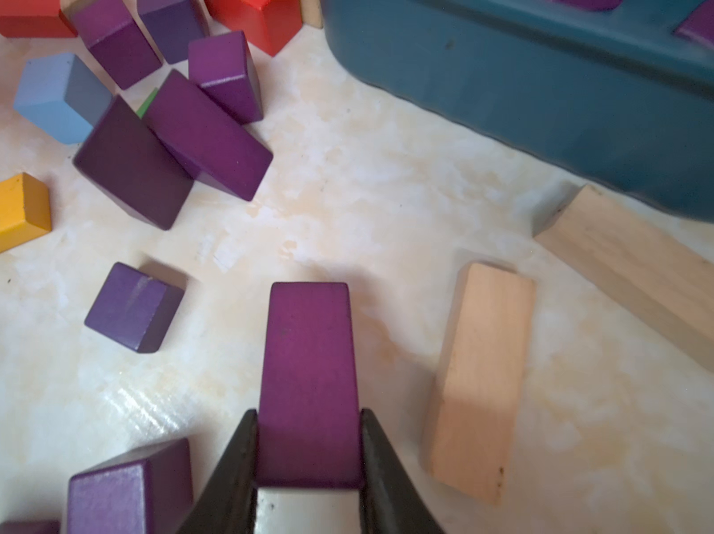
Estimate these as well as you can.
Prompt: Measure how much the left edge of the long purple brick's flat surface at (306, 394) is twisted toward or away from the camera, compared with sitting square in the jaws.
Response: 6° away.

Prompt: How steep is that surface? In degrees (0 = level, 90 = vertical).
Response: 18°.

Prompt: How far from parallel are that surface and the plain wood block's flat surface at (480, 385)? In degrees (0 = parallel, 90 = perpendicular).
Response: 18°.

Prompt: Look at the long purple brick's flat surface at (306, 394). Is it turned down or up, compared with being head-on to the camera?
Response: Up.

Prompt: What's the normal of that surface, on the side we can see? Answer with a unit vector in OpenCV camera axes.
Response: x=0.04, y=-0.55, z=-0.84

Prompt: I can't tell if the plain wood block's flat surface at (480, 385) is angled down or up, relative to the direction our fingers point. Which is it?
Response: Up.

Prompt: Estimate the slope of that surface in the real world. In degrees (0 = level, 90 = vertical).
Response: 1°.

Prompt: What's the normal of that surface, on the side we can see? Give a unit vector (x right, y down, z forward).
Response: x=0.03, y=-0.26, z=-0.96

